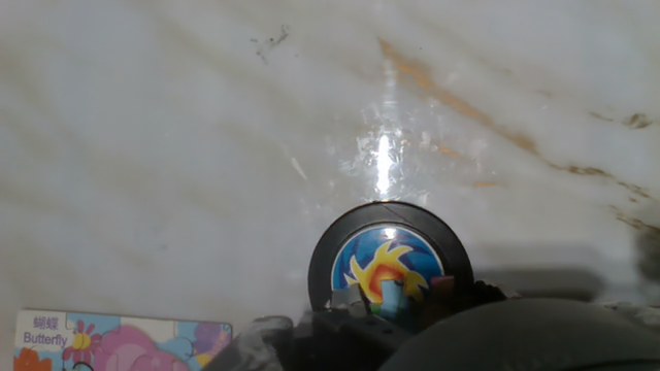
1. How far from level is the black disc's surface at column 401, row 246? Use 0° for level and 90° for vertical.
3 degrees
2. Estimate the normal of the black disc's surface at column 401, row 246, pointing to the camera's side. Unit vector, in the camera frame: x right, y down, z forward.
(-0.15, -0.13, -0.98)
